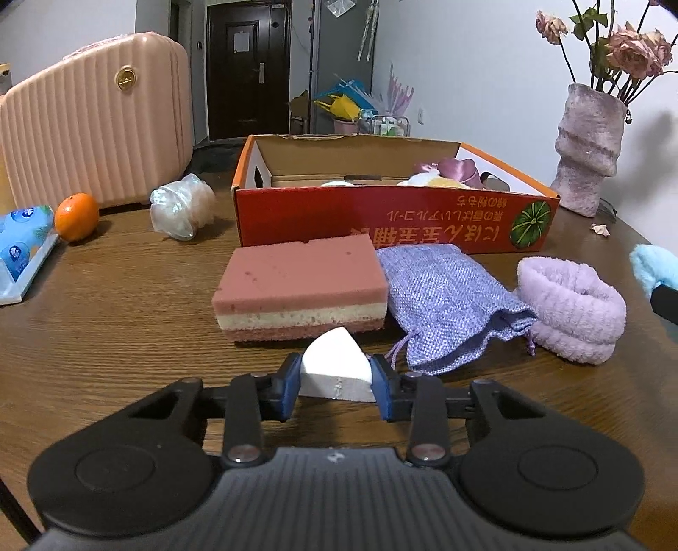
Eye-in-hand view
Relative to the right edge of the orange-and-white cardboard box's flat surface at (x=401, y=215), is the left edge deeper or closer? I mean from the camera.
closer
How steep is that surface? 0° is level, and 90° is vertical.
88 degrees
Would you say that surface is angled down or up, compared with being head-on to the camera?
down
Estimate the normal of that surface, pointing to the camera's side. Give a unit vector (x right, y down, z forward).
x=0.19, y=0.61, z=-0.76
